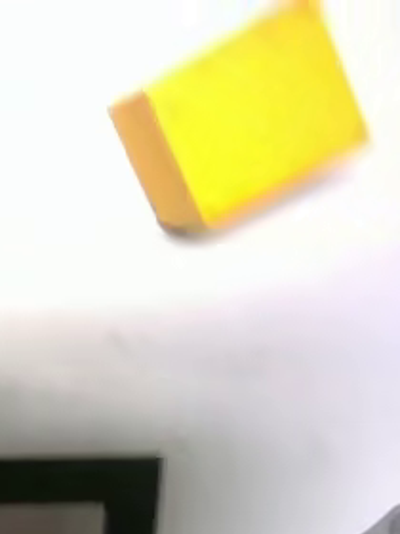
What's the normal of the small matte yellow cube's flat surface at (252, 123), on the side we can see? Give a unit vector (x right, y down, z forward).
[0.32, 0.05, -0.95]

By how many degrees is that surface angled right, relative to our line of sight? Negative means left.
21

